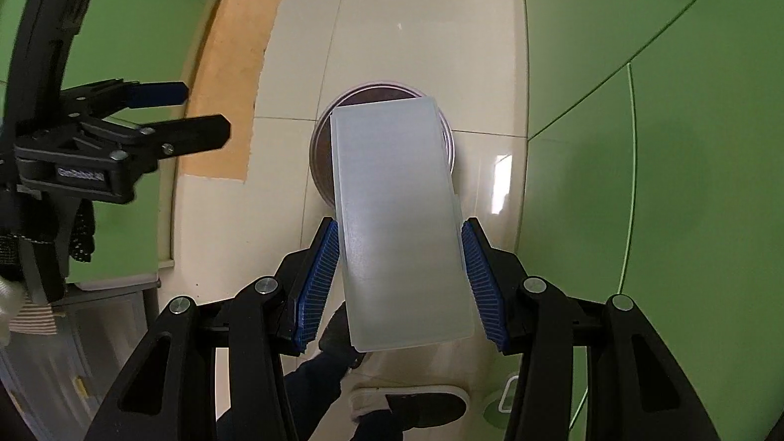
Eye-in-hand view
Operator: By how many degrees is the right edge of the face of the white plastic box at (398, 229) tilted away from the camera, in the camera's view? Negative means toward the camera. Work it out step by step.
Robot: Normal (right, down, forward): x=-0.06, y=-0.04, z=-1.00
Result: -2
